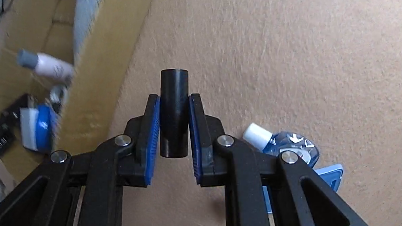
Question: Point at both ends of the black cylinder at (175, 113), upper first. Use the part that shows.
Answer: (176, 68) and (173, 158)

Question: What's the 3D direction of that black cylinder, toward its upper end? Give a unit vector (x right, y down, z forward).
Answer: [0.03, -0.99, -0.16]

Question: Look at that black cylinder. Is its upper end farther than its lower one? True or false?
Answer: false

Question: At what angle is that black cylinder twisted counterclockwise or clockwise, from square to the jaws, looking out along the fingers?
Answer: clockwise by 2°

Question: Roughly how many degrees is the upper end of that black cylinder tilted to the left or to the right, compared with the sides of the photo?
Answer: to the right by 2°

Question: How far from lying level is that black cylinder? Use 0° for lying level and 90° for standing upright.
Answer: 10°

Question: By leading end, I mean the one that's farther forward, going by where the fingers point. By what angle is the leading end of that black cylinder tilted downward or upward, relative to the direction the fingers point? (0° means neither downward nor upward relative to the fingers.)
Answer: upward by 66°

